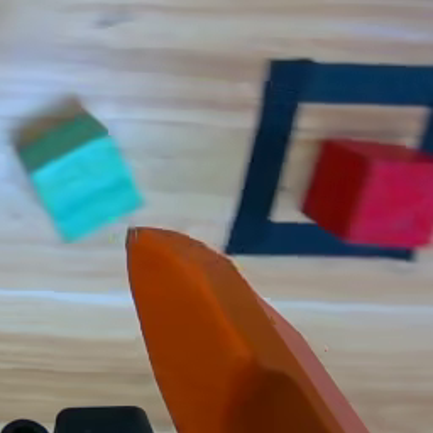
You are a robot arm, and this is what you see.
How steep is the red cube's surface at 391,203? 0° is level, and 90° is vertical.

1 deg

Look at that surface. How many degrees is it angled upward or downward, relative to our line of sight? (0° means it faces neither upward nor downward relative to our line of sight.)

Down by 25 deg

